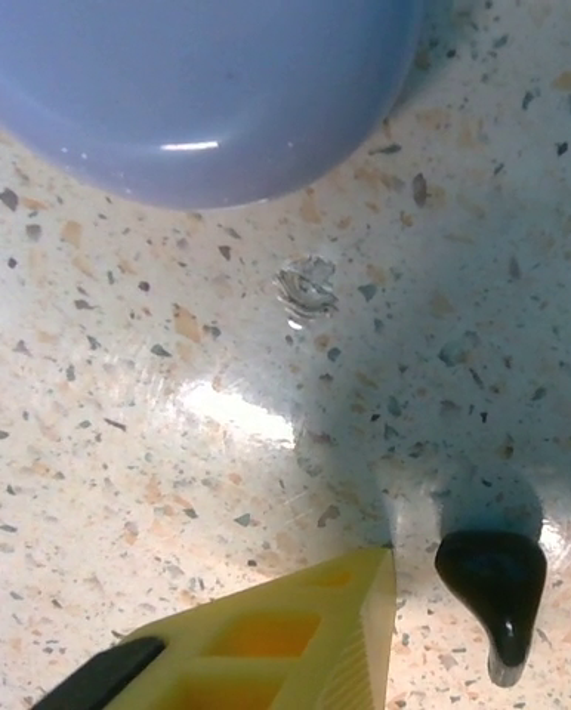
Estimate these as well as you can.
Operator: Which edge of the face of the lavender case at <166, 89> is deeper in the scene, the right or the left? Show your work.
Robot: Normal (right, down, forward): x=-0.30, y=0.45, z=-0.84
Result: Left.
